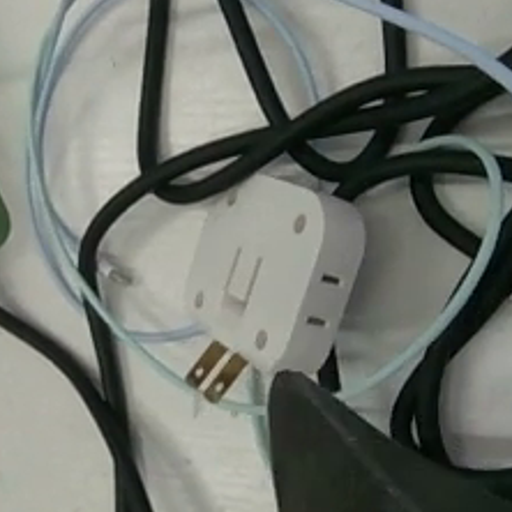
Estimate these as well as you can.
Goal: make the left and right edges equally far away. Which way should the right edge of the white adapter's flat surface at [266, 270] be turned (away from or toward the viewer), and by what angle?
Turn it 51 degrees away from the viewer.
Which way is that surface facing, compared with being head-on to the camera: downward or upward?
Up.
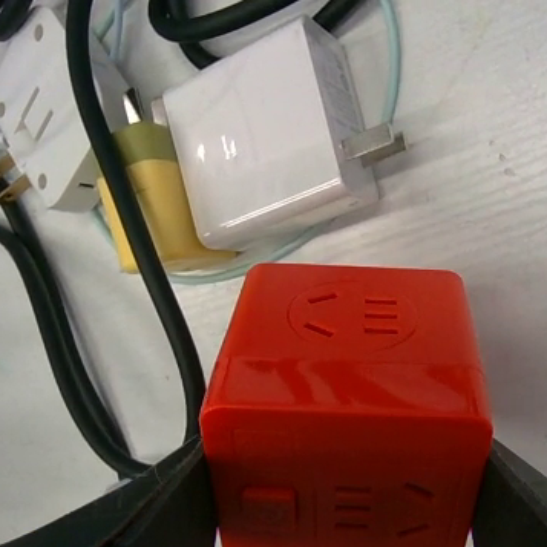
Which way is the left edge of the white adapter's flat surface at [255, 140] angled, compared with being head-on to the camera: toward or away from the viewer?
Away.
